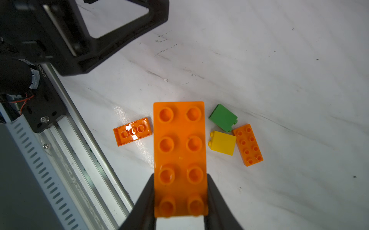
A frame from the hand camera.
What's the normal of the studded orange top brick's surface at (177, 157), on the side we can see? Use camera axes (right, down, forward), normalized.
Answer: x=0.04, y=-0.10, z=-0.99
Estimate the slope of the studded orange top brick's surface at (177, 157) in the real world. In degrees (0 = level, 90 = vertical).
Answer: 5°
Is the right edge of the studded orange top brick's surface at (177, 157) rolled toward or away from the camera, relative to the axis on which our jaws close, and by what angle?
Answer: 1° away from the camera
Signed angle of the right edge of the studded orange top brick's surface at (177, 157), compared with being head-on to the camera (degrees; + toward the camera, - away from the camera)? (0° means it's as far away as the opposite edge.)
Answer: 0
